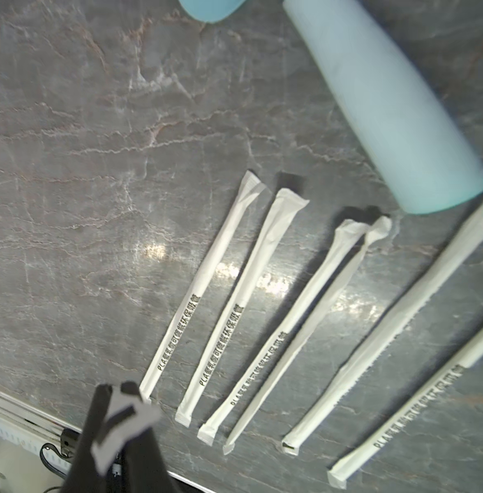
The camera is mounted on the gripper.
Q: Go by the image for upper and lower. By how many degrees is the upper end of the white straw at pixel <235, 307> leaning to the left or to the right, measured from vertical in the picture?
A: 26° to the right
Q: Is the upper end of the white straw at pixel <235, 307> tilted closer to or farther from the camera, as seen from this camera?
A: closer to the camera
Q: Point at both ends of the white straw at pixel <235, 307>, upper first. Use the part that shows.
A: <292, 190> and <178, 422>
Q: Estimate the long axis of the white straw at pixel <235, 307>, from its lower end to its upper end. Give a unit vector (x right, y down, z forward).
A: (0.35, -0.82, -0.46)
